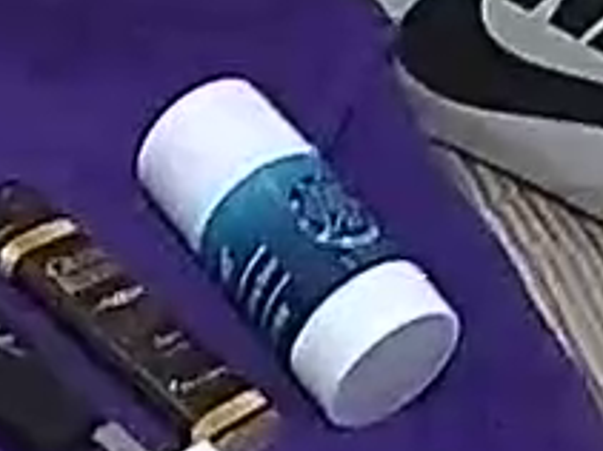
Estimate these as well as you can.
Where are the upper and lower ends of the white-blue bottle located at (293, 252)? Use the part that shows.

(168, 109) and (414, 400)

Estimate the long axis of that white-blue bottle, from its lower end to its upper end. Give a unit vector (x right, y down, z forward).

(-0.58, -0.67, 0.46)

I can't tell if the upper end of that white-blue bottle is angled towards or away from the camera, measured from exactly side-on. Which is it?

Away.

